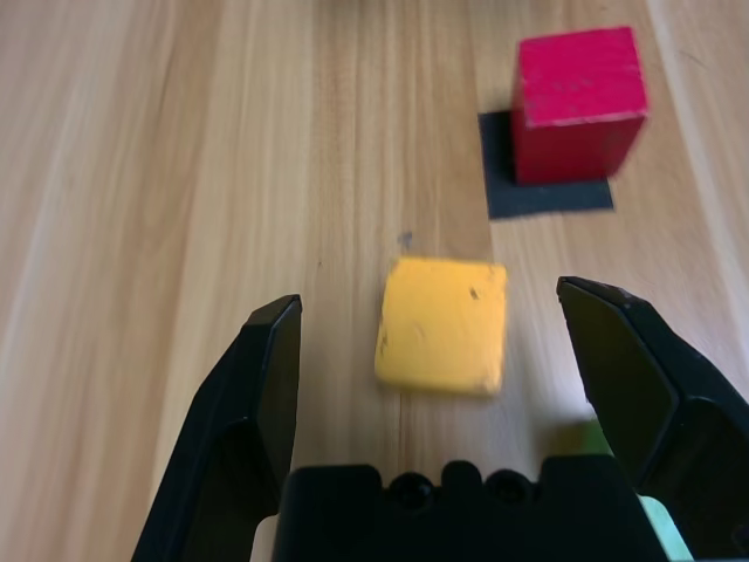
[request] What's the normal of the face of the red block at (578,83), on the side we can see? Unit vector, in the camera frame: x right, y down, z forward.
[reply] (-0.21, -0.29, -0.93)
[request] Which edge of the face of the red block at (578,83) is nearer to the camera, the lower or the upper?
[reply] the lower edge
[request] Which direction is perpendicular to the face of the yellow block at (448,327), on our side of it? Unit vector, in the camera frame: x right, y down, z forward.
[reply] (-0.15, -0.33, -0.93)
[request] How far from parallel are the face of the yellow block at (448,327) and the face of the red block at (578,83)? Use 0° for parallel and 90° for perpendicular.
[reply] 4 deg
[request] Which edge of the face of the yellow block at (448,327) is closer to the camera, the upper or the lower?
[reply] the lower edge
